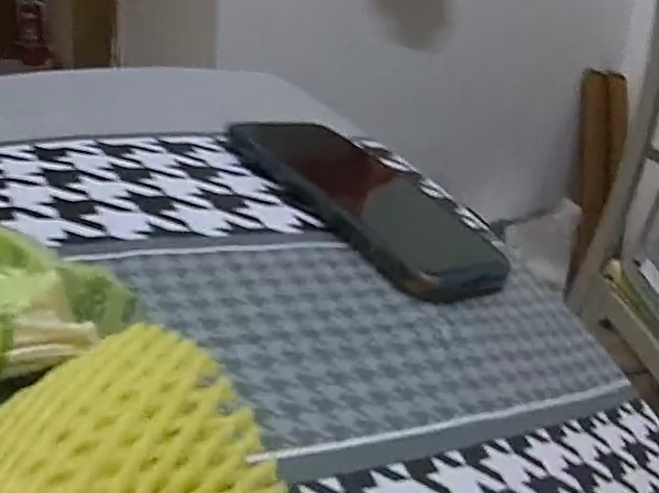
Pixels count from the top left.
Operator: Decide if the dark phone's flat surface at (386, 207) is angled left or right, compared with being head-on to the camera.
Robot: right
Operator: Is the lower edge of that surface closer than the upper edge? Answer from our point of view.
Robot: yep
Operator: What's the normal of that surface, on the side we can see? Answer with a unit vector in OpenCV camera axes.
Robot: (0.25, -0.85, -0.47)
